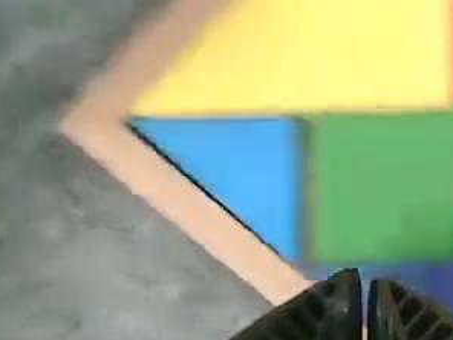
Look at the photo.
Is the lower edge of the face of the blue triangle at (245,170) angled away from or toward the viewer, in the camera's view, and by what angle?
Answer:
10 degrees away from the viewer
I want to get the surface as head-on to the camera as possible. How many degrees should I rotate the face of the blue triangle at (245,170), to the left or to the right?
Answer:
turn it 8 degrees to the right
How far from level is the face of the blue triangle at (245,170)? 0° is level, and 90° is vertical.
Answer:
4 degrees
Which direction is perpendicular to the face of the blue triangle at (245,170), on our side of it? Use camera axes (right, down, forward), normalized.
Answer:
[-0.16, 0.17, -0.97]
